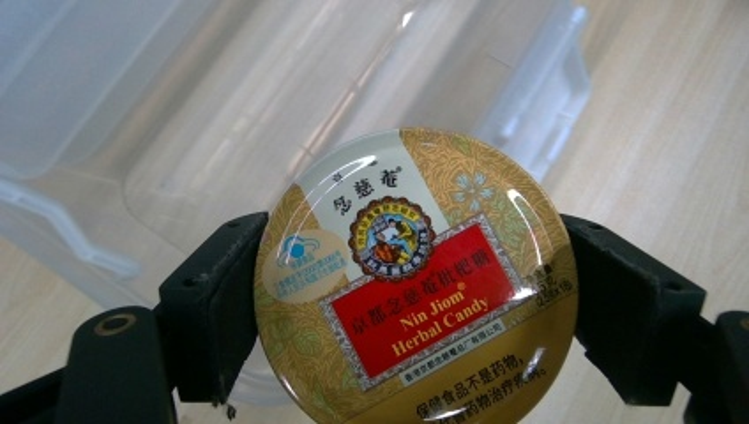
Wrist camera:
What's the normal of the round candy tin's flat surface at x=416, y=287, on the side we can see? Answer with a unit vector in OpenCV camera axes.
(-0.01, -0.08, -1.00)
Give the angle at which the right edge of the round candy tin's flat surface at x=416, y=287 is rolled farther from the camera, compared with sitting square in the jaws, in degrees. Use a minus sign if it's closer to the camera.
-1
